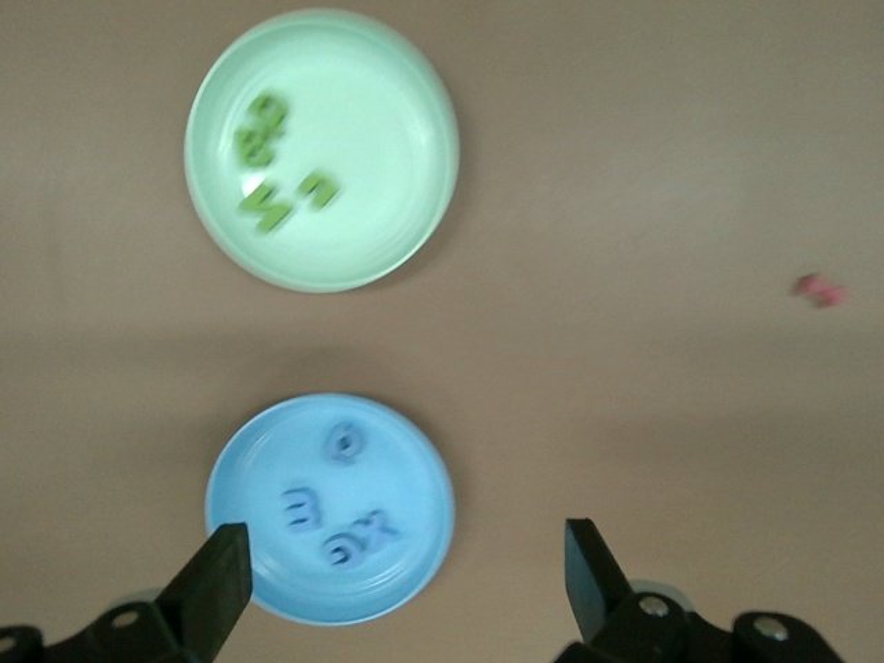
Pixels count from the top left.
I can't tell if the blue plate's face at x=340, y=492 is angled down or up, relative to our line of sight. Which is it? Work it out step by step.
Normal (right, down, forward): [0.01, 0.12, -0.99]
Result: down
